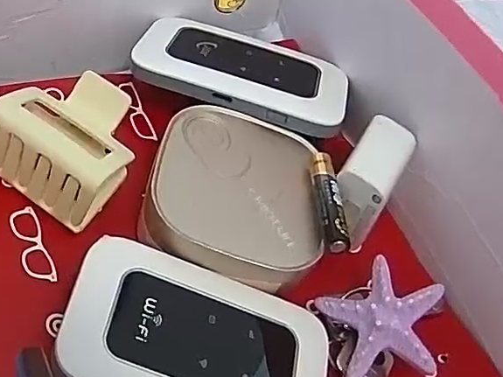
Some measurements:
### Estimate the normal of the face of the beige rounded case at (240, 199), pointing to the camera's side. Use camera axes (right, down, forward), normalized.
[0.33, -0.58, -0.75]

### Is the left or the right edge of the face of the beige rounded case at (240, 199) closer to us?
The left edge

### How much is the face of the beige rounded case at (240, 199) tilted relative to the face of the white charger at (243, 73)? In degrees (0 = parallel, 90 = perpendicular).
11 deg

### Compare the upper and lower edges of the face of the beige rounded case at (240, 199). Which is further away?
The upper edge

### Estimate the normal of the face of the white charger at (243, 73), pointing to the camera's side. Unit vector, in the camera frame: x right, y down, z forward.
[0.23, -0.72, -0.66]

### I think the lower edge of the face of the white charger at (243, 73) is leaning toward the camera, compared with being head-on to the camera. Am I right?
Yes

